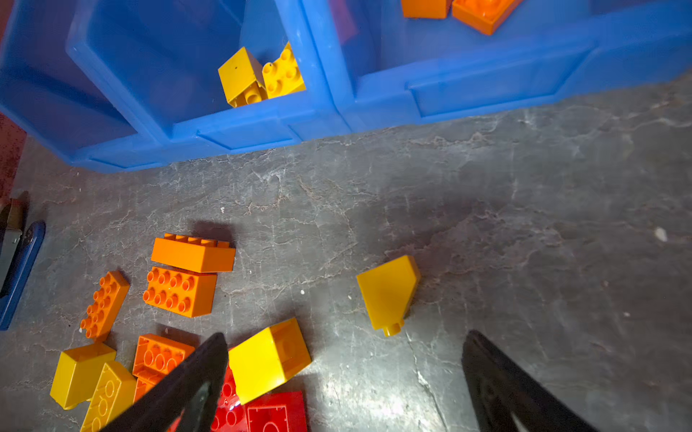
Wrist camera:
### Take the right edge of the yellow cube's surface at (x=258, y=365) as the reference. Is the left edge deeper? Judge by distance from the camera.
yes

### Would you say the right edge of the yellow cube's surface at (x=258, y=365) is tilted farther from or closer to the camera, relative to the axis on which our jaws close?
closer

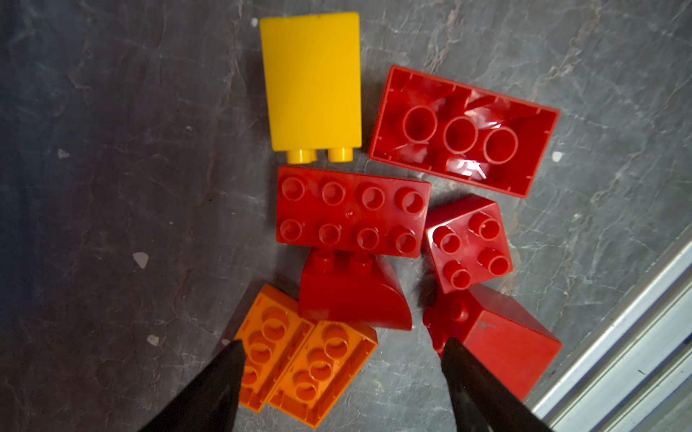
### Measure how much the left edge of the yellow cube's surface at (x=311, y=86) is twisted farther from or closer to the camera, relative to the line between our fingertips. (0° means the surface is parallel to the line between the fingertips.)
farther by 2°

